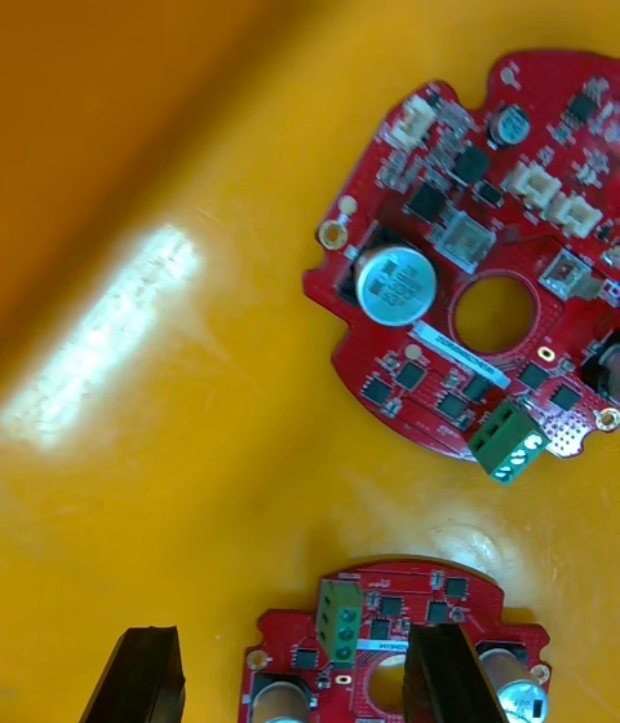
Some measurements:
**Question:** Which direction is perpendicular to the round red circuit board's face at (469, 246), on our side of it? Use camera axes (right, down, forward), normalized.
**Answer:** x=-0.02, y=0.32, z=-0.95

